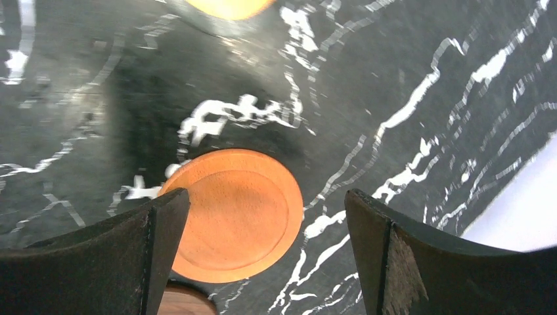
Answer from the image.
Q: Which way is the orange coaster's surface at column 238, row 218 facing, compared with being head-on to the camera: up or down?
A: Down
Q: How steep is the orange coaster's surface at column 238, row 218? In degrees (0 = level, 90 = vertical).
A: 3 degrees
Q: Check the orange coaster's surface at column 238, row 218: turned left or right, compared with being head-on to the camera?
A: Right
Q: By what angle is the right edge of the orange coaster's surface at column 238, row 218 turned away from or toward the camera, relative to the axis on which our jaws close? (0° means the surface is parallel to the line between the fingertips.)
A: 14 degrees away
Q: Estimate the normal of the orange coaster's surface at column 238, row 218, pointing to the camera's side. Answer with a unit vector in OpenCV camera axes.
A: x=0.25, y=0.36, z=-0.90
